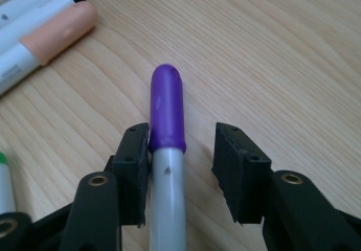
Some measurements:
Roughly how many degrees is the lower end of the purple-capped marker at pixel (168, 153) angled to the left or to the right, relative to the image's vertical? 0°
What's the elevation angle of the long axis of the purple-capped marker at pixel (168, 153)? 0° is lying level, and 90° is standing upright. 2°
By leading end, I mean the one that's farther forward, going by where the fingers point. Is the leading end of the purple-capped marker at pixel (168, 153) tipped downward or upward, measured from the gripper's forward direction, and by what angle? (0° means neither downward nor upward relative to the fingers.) 47° up
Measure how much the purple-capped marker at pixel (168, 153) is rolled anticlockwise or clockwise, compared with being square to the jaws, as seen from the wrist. 0°
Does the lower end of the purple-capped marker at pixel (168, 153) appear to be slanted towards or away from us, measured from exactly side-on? towards
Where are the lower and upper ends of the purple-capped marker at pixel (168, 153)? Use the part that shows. (168, 250) and (167, 65)
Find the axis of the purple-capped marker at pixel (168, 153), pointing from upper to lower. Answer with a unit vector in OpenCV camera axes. (0.03, 0.91, -0.42)
